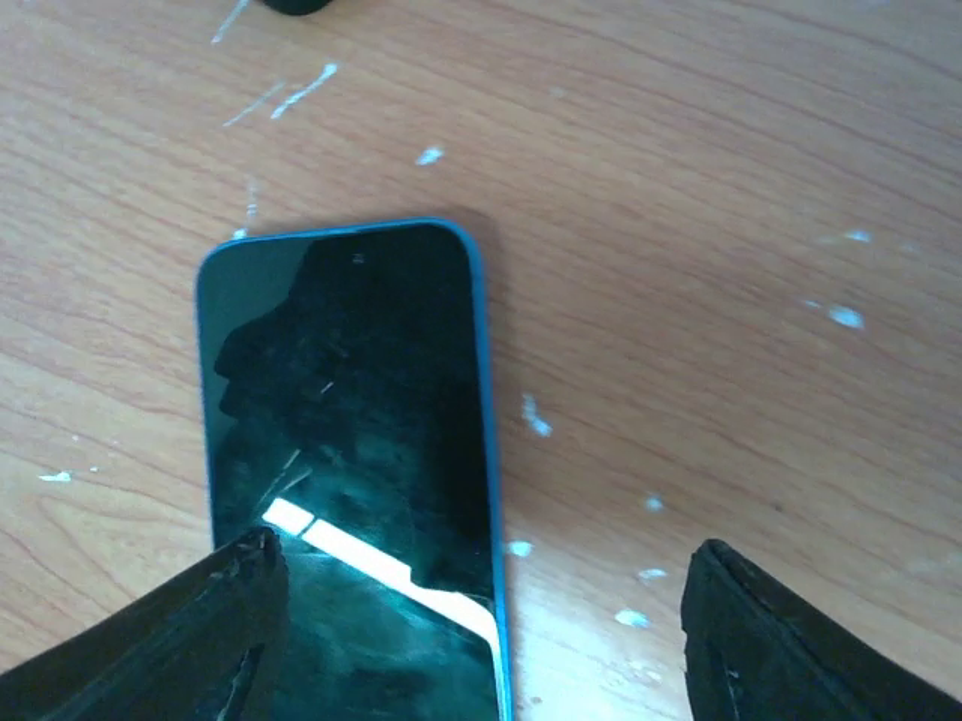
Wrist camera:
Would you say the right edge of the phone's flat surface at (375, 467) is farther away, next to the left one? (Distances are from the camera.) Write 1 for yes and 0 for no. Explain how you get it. Normal (right, down, forward): x=-0.15, y=0.01, z=-0.99
Result: 0
